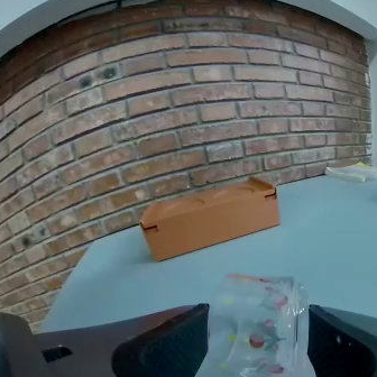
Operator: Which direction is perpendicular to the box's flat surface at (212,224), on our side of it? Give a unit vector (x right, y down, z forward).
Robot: x=-0.02, y=0.16, z=-0.99
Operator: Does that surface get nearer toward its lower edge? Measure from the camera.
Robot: Nope.
